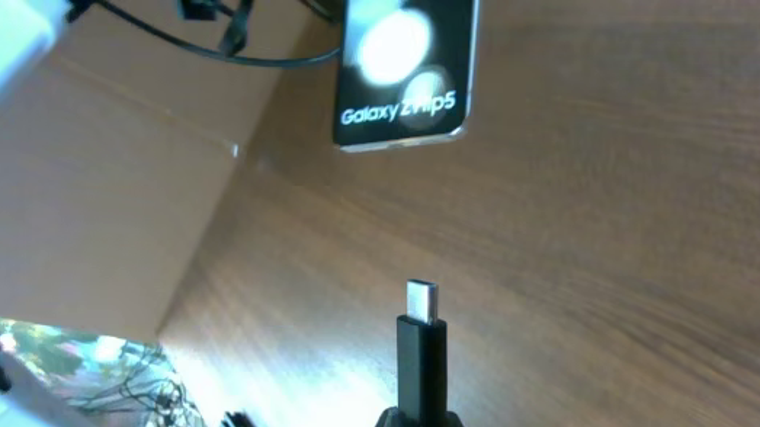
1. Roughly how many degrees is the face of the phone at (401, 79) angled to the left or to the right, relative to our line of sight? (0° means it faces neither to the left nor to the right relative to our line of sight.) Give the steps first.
Normal (right, down, forward): x=-0.54, y=-0.19, z=-0.82
Result: 33° to the left
